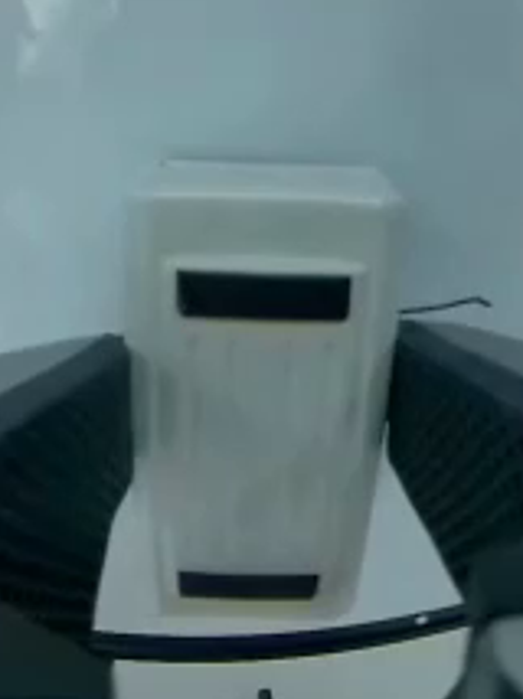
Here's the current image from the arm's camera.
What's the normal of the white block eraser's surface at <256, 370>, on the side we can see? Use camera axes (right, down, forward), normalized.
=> (0.05, 0.47, -0.88)
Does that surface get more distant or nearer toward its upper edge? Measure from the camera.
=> Nearer.
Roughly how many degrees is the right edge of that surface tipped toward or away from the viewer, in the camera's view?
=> Away by 2°.
